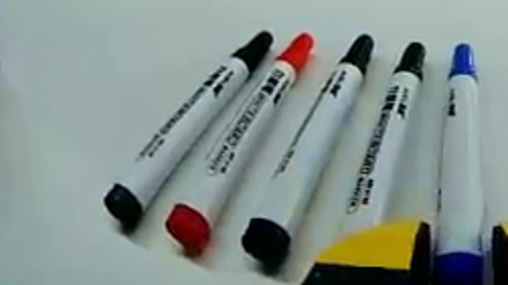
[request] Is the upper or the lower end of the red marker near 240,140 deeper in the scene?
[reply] the upper end
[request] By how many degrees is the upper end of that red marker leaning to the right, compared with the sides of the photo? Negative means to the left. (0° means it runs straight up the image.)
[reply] 31
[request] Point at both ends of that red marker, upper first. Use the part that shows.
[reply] 308,34 and 180,248
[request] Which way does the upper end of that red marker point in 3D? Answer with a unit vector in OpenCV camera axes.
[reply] [0.40, -0.66, 0.64]
